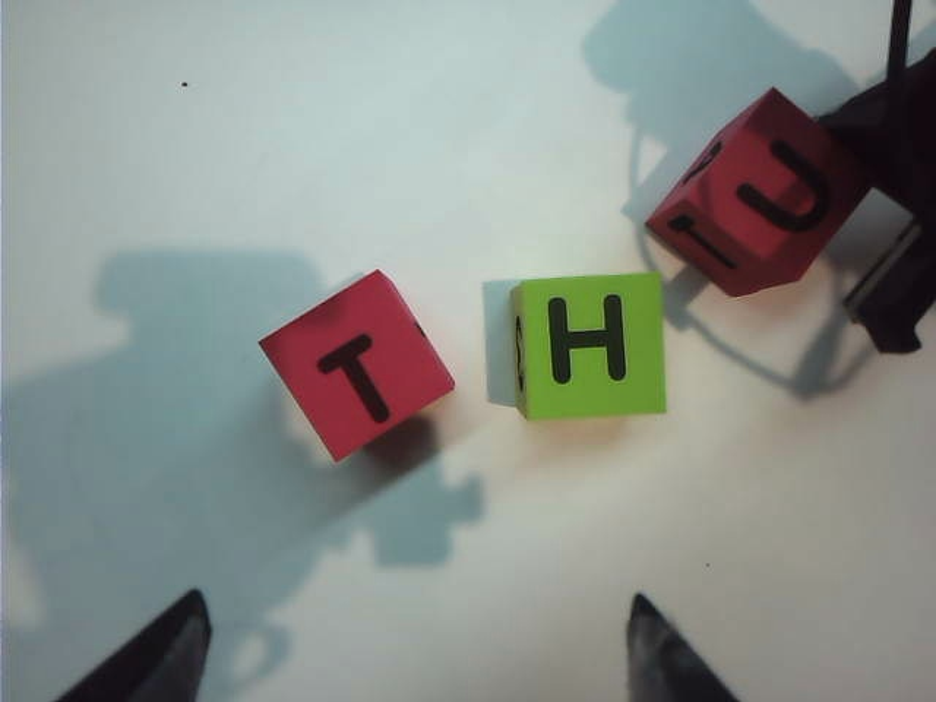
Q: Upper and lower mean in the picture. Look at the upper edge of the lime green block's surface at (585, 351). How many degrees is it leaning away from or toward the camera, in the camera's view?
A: 0°
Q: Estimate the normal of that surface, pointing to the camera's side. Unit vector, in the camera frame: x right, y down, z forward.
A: [0.01, 0.00, -1.00]
